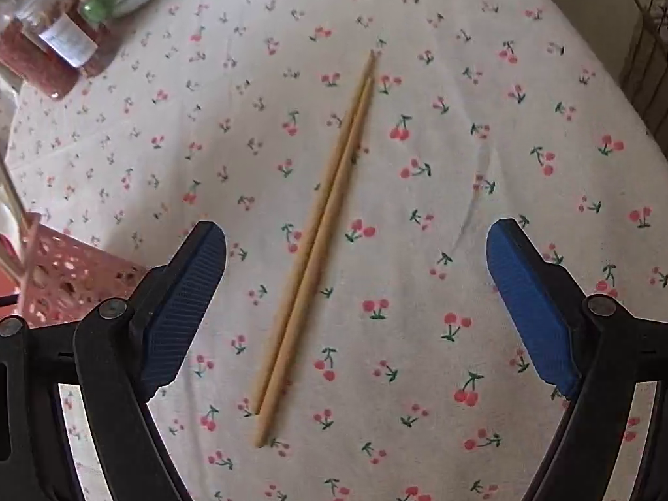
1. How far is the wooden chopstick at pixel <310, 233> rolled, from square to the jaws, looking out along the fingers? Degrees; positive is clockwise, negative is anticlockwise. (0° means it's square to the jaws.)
21
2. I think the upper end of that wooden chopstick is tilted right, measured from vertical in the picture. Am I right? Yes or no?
Yes
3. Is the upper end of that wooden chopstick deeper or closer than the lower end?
Deeper
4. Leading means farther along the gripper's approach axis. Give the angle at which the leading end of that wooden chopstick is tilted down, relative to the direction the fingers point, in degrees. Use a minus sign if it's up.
-50
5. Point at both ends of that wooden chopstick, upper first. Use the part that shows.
<371, 52> and <250, 412>
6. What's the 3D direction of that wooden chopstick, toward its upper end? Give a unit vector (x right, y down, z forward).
x=0.30, y=-0.95, z=0.10
